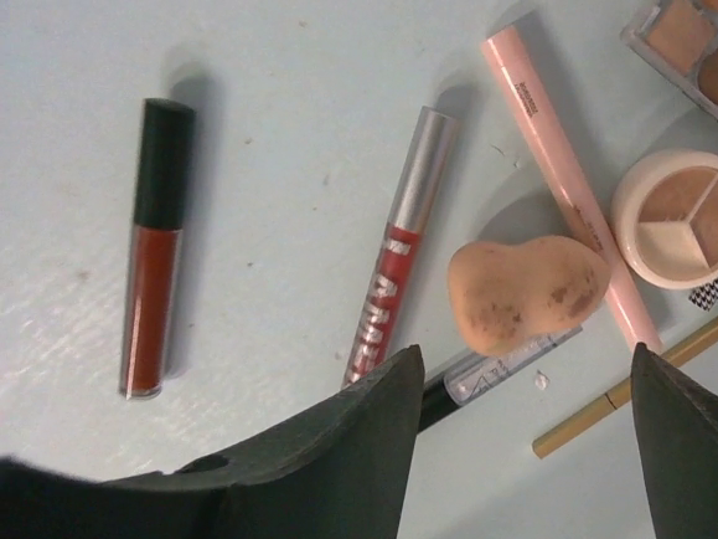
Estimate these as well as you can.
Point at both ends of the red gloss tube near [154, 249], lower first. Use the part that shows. [137, 398] and [171, 101]
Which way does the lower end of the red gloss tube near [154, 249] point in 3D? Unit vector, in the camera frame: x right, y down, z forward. (-0.23, 0.90, 0.37)
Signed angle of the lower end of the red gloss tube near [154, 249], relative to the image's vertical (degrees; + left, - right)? 7
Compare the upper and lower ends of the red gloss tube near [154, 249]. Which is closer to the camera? the upper end
